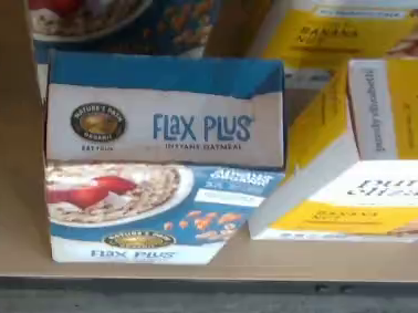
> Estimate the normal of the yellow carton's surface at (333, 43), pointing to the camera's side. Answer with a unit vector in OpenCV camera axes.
x=-0.01, y=0.95, z=-0.31
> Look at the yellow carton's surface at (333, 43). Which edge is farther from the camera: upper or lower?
the lower edge
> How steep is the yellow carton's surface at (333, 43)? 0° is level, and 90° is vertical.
88°
